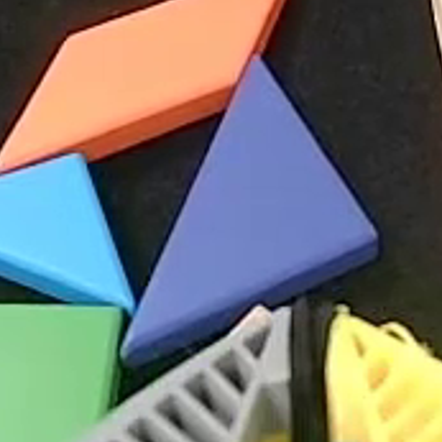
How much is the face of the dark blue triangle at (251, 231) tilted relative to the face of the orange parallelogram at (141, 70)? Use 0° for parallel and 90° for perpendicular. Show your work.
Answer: Normal (right, down, forward): [-0.05, -0.51, -0.86]
Other normal: [-0.10, -0.58, -0.81]
Result: 6 degrees
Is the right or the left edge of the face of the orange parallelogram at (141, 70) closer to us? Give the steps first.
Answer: Normal (right, down, forward): [-0.10, -0.58, -0.81]
Result: The right edge
